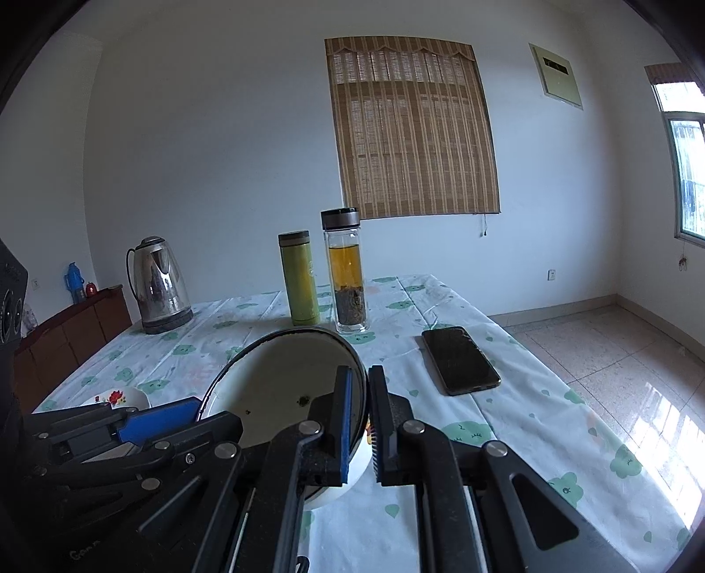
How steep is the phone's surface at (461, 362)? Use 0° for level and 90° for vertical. 1°.
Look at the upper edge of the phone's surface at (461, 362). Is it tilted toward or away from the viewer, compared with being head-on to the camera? Away.
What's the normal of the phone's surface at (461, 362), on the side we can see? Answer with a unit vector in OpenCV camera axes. (-0.12, -0.95, -0.30)
